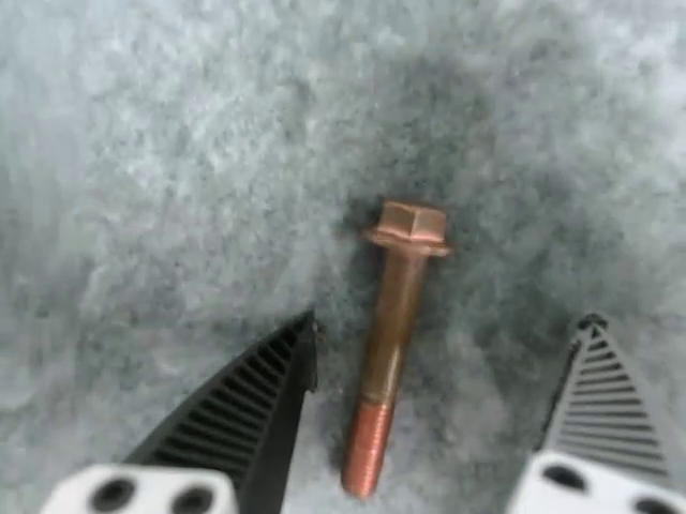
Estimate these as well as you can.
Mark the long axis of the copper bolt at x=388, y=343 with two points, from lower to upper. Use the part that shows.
x=355, y=496 and x=418, y=205
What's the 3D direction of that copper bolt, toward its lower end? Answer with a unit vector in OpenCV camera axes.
[-0.18, 0.96, 0.21]
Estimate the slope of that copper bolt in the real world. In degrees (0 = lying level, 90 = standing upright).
2 deg
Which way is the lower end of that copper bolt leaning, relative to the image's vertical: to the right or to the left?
Left
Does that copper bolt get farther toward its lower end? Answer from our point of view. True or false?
True
